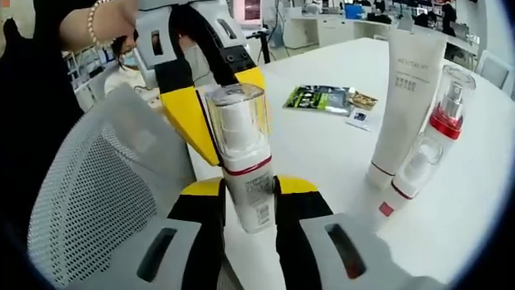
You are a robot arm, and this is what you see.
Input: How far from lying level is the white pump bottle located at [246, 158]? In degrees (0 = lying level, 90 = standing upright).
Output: 73°
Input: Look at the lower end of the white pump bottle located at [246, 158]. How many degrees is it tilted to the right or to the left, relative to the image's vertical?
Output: 12° right
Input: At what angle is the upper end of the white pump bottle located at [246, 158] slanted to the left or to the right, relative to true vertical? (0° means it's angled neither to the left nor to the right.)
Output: 5° right
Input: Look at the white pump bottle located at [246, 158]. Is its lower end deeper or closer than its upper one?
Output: deeper
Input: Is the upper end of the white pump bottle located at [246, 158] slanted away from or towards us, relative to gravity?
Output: away
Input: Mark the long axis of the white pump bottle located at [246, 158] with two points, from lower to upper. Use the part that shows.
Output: [262, 231] and [231, 84]
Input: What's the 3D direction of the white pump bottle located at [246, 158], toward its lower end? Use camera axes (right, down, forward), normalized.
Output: [0.15, 0.89, 0.43]
